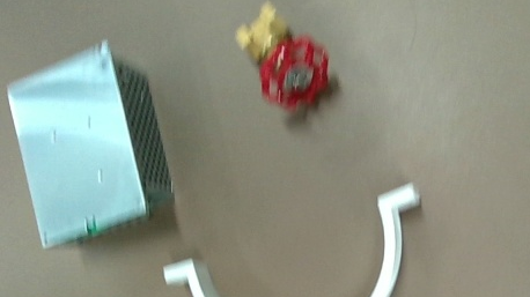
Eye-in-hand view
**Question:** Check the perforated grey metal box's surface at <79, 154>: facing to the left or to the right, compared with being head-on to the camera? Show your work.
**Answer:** Normal (right, down, forward): (-0.43, -0.22, -0.88)
Result: Left.

